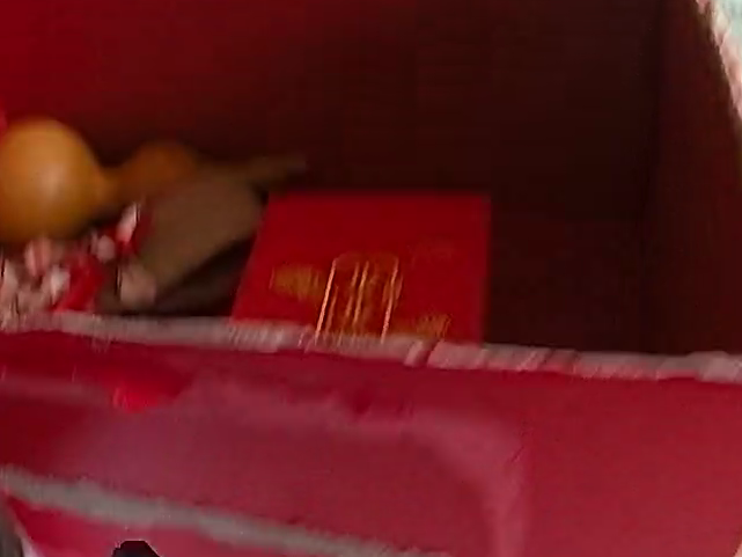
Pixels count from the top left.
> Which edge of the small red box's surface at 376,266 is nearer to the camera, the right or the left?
Right
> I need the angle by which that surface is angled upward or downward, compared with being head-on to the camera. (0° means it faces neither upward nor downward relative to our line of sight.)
Up by 44°
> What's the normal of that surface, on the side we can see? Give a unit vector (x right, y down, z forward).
[-0.12, -0.69, -0.72]
